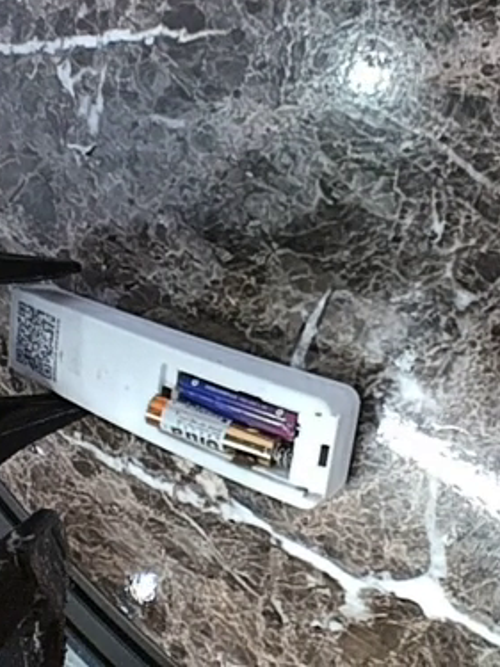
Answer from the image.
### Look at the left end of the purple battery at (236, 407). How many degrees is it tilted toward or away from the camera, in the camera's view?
Away by 29°.

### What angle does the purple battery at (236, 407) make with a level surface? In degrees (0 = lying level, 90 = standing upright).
2°.

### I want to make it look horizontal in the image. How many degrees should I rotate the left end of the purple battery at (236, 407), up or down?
Turn it down by 20°.

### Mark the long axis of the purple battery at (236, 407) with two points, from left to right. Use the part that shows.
(175, 383) and (299, 429)

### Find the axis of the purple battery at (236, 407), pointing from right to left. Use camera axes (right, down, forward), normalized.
x=-0.83, y=-0.24, z=0.50

